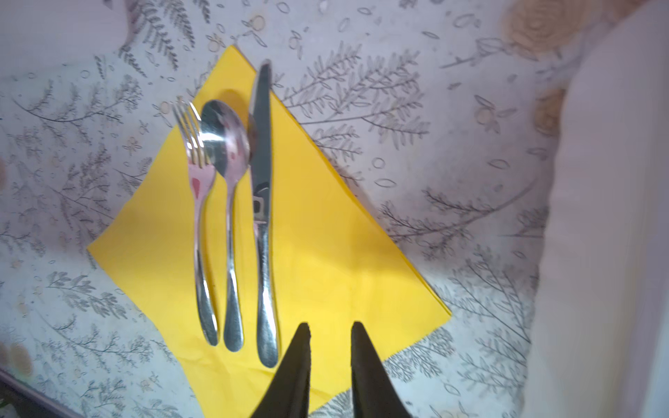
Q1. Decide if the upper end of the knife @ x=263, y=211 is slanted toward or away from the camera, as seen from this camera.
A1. toward

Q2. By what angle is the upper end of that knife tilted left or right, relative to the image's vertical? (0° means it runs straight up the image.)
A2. left by 1°

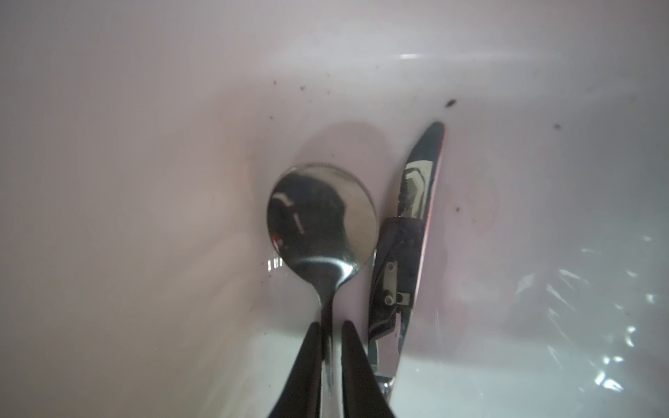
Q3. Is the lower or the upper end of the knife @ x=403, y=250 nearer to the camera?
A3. upper

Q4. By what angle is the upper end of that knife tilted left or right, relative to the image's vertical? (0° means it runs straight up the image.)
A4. right by 12°

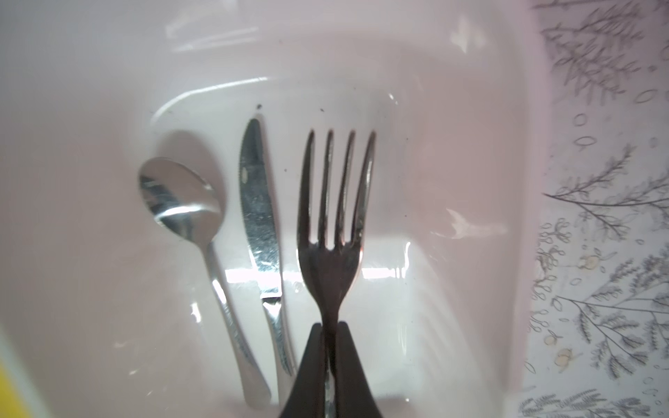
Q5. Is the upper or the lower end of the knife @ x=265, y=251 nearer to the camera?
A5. upper

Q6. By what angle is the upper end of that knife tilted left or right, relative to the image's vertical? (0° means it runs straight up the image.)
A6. left by 9°

